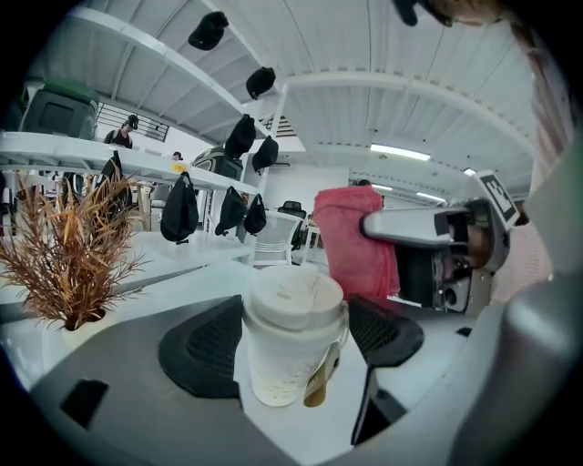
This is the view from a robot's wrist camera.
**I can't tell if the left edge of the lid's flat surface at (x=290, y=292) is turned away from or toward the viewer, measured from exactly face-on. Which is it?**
toward

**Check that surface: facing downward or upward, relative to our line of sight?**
up

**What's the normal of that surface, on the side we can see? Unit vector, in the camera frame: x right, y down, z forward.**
x=0.15, y=-0.96, z=-0.24

